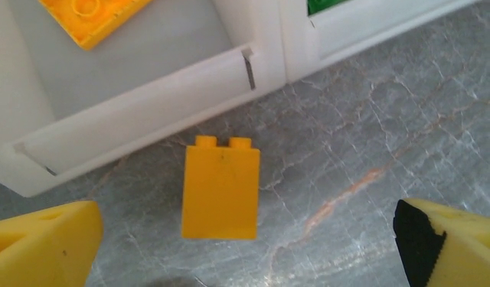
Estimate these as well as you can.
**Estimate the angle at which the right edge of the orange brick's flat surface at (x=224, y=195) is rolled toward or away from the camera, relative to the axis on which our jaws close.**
7° away.

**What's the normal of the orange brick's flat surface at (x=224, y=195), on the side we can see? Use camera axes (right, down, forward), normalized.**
[0.10, 0.01, -0.99]

